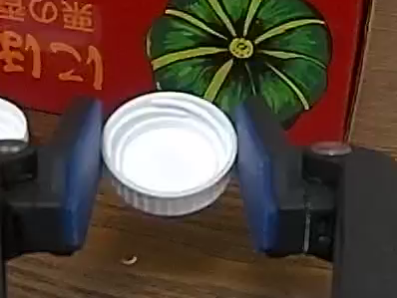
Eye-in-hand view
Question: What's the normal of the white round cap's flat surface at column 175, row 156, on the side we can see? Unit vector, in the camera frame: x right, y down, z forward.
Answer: x=0.05, y=-0.54, z=-0.84

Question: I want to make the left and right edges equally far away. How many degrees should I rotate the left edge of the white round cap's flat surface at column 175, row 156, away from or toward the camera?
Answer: turn it away from the camera by 2°

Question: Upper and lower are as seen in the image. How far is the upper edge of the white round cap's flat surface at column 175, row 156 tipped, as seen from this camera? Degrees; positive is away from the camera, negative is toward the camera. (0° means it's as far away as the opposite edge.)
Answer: 32

